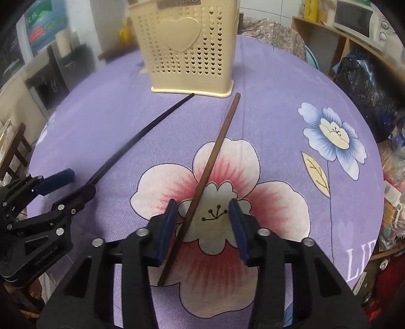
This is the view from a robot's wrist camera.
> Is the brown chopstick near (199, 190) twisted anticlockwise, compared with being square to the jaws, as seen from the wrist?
No
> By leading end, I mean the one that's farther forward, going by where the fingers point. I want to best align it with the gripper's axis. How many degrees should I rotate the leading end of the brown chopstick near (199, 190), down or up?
Turn it down by 44 degrees
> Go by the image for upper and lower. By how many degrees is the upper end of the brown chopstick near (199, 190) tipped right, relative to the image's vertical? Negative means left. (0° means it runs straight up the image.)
22
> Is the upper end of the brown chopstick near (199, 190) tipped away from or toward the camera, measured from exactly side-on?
Away
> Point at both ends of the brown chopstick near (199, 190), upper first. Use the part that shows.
(238, 92) and (159, 286)
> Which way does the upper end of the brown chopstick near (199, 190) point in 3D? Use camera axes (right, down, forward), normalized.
(0.35, -0.80, 0.48)
